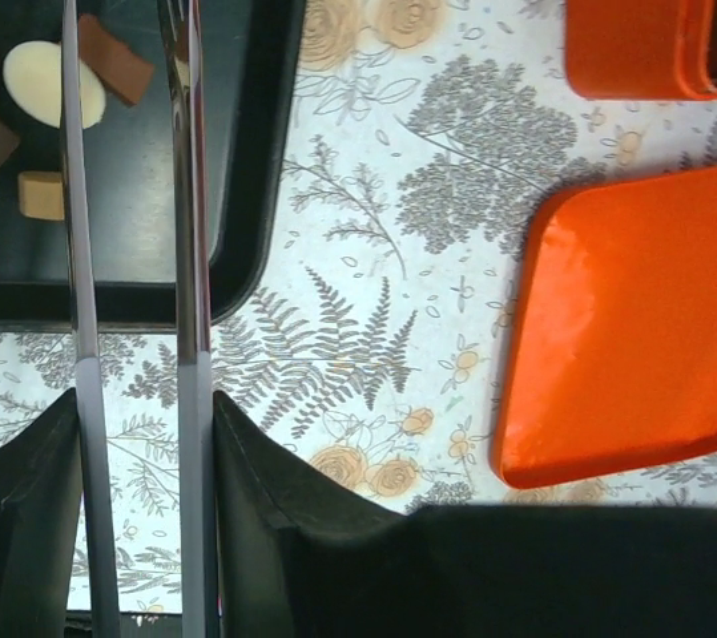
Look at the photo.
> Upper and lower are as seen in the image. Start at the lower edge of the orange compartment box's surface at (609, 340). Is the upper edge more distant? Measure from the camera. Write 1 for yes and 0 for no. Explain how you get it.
Normal (right, down, forward): x=0.47, y=0.38, z=-0.80
Result: 0
